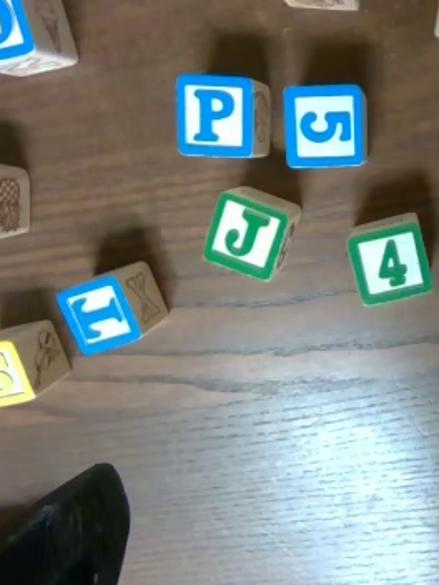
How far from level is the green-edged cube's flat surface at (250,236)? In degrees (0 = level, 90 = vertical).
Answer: 0°
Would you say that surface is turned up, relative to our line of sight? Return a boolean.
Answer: false
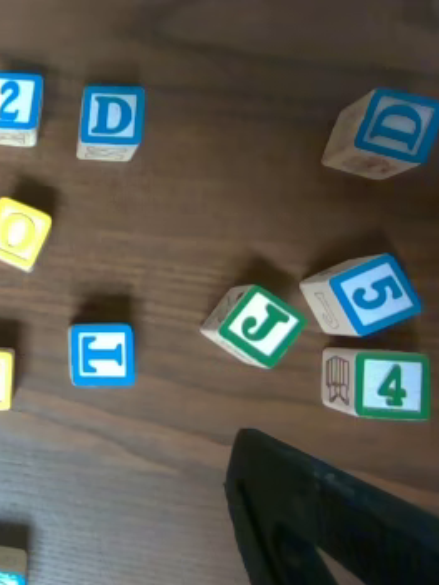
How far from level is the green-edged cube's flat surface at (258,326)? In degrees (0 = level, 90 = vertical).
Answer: 0°
